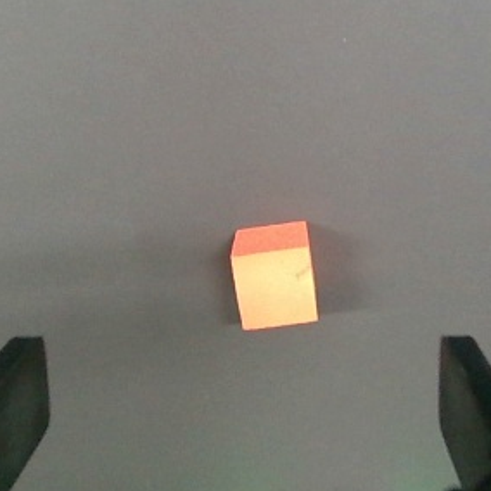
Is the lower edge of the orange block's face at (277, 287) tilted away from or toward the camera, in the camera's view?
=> Away from the camera.
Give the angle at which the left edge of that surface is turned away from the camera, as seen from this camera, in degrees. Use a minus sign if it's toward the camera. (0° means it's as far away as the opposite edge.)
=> 0
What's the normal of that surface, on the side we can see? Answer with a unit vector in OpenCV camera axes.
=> [-0.04, 0.34, -0.94]
